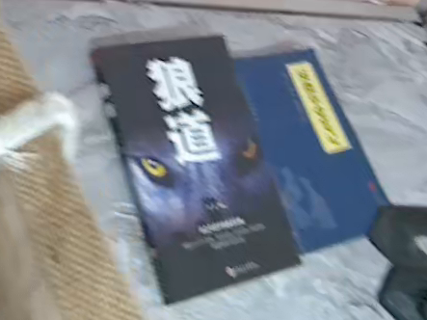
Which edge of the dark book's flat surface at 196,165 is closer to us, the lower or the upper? The lower edge
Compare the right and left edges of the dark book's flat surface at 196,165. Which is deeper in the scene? The right edge
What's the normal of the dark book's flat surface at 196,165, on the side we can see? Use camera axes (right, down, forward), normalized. x=0.56, y=-0.30, z=-0.77
